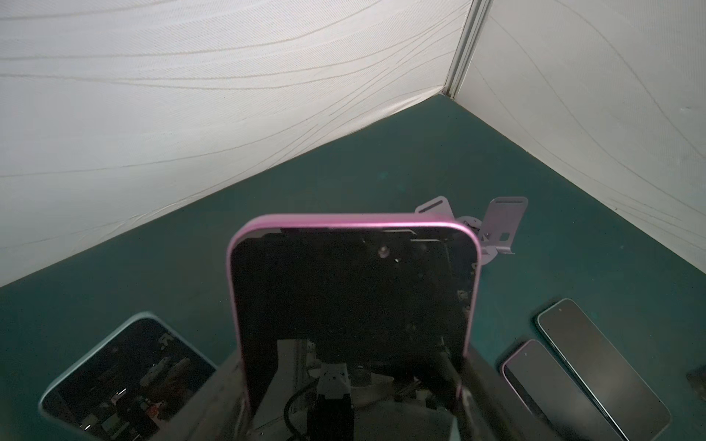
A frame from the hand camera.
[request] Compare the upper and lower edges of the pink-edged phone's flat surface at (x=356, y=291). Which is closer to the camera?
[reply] the upper edge
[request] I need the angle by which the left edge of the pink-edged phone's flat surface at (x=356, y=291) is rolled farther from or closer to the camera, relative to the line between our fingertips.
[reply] 2° closer to the camera
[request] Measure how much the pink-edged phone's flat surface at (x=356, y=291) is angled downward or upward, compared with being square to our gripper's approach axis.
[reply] 13° upward
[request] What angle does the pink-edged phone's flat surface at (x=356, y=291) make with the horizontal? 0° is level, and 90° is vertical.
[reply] 49°
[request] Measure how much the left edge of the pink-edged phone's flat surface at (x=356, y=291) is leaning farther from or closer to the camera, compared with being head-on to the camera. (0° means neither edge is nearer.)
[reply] 5° closer to the camera
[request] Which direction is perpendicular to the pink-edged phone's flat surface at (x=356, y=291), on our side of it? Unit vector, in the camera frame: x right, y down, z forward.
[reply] (0.06, 0.27, -0.96)
